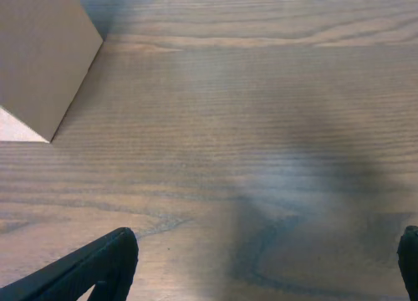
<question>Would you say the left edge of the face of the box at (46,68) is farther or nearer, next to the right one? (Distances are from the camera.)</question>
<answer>nearer</answer>
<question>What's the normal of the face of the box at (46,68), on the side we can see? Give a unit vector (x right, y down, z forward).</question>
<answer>(0.98, 0.06, -0.17)</answer>
